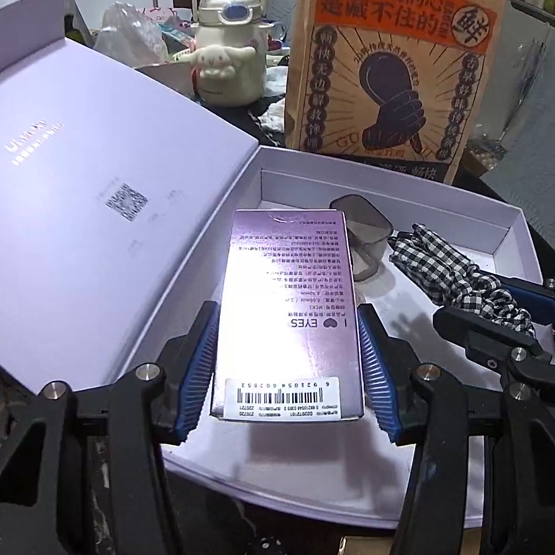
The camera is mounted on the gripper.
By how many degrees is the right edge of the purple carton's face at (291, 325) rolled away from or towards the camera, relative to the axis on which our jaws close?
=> 0 degrees
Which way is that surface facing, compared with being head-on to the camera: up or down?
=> up
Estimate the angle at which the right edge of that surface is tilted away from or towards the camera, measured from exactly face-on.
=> 2 degrees away
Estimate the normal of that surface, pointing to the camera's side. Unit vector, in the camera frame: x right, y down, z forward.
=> x=0.00, y=-0.50, z=-0.87
